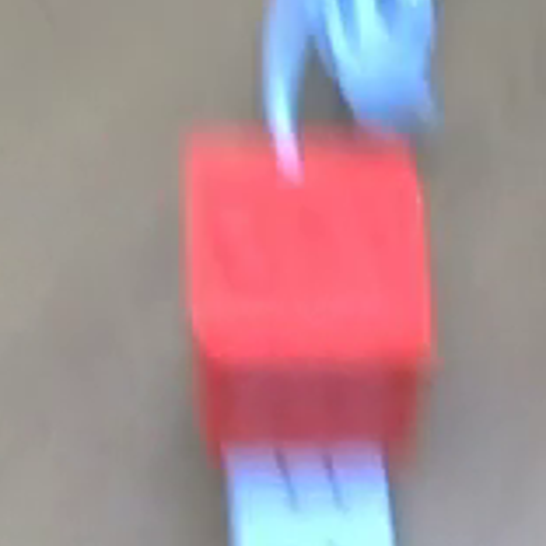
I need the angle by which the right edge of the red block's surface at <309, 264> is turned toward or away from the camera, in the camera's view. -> Away from the camera by 3°
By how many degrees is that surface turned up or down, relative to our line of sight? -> Up by 37°
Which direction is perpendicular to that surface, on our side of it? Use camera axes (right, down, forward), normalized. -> x=0.02, y=-0.60, z=-0.80
